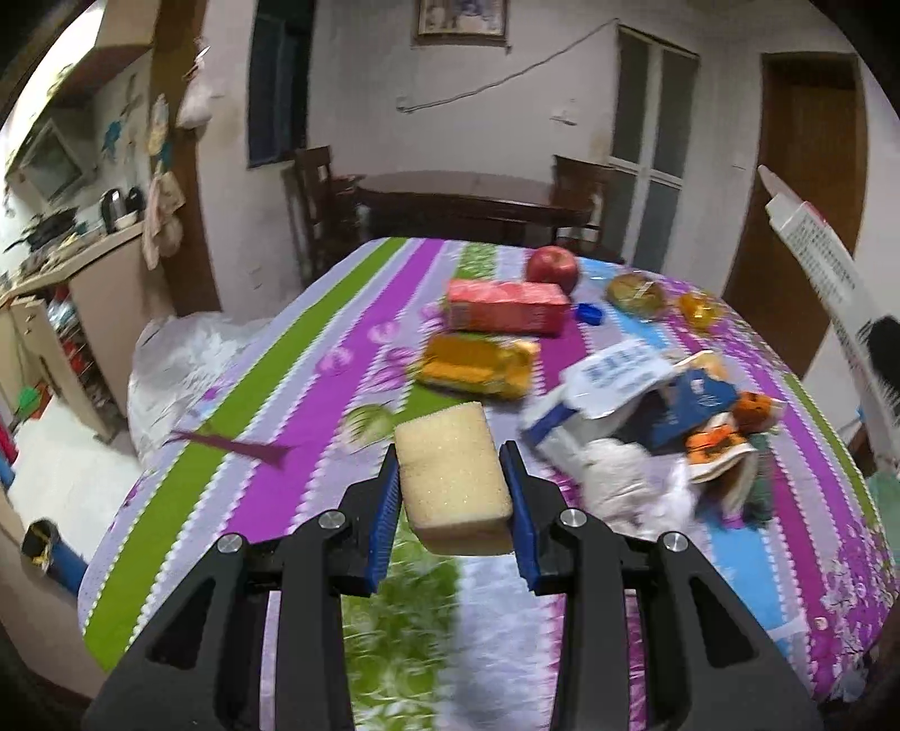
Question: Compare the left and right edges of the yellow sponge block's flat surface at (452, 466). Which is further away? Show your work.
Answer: Normal (right, down, forward): (-0.19, -0.74, -0.65)
Result: The left edge

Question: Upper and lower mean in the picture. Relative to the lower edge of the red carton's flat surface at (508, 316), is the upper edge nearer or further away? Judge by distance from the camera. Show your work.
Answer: Normal (right, down, forward): (0.03, 0.53, -0.85)
Result: Nearer

